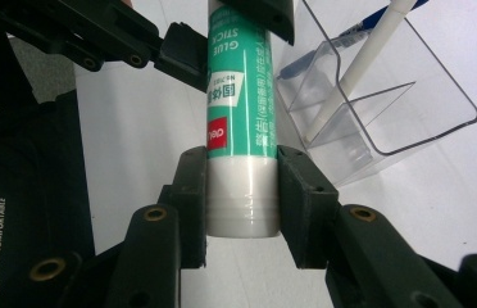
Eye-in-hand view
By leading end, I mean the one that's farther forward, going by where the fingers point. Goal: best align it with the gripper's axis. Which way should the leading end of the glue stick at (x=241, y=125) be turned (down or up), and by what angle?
Turn it 64° down.

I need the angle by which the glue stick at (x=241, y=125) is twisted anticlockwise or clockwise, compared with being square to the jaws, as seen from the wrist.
1° anticlockwise.

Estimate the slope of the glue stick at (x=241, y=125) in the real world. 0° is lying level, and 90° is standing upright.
13°.

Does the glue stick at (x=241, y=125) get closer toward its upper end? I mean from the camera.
No.

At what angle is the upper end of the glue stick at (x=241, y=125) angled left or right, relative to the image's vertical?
2° left.

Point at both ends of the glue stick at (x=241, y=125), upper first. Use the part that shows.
(x=237, y=4) and (x=245, y=238)

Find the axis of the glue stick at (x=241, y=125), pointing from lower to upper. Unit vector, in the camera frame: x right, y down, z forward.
(-0.03, -0.99, 0.14)

